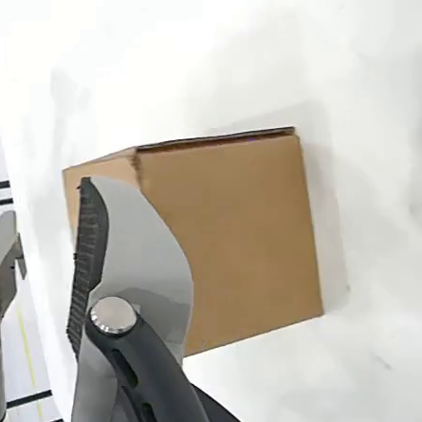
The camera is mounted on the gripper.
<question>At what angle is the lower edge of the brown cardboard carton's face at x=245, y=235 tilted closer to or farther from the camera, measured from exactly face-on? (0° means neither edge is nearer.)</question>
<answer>5 deg farther.</answer>
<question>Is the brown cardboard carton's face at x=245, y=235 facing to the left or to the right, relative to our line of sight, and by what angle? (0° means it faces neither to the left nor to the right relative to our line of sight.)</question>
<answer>39 deg right.</answer>
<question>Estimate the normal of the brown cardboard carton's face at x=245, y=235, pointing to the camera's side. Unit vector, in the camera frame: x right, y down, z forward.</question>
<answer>x=0.58, y=0.02, z=-0.82</answer>
